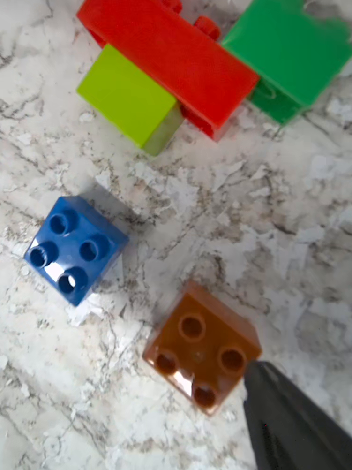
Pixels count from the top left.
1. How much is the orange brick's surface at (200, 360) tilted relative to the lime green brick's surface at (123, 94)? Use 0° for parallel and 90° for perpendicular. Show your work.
Normal (right, down, forward): (-0.03, 0.08, -1.00)
Other normal: (-0.06, 0.10, -0.99)
Result: 2°.
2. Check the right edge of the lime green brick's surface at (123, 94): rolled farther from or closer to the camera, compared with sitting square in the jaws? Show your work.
Normal (right, down, forward): (-0.06, 0.10, -0.99)
Line between the fingertips: (0.98, 0.00, 0.22)
Result: Closer to the camera.
